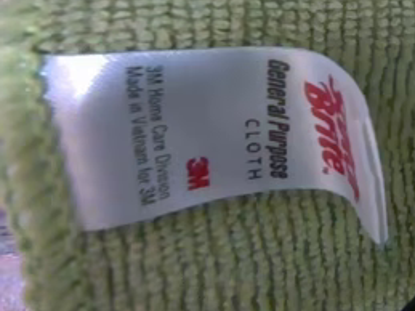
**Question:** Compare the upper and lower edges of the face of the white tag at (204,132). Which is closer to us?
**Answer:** the upper edge

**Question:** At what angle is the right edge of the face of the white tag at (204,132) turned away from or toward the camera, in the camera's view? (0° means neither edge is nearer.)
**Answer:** 10 degrees toward the camera

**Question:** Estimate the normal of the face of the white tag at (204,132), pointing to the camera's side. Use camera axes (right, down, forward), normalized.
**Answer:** [-0.15, 0.43, -0.89]

